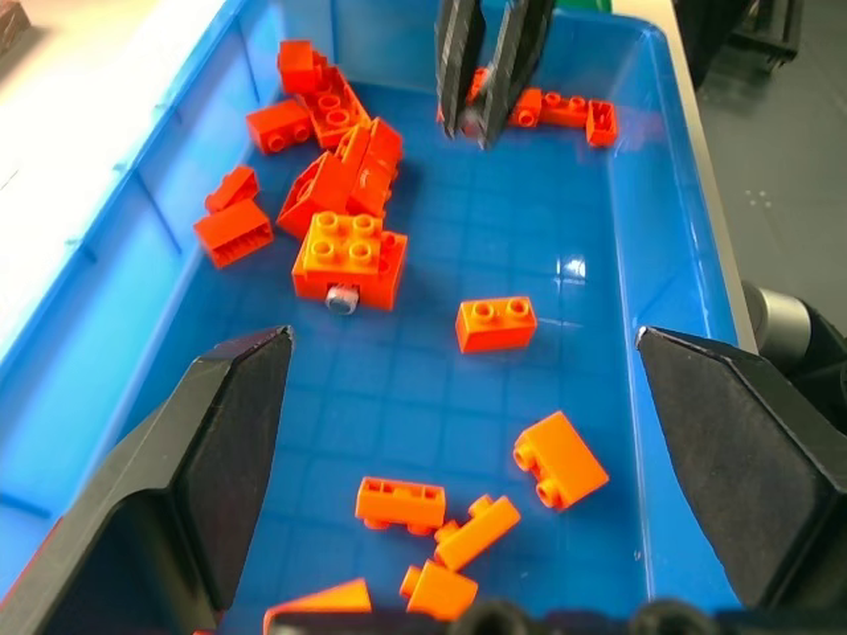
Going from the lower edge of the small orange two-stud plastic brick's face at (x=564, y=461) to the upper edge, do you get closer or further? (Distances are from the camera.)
Further
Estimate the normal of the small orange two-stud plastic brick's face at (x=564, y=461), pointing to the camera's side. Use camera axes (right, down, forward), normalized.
[0.07, -0.55, -0.83]
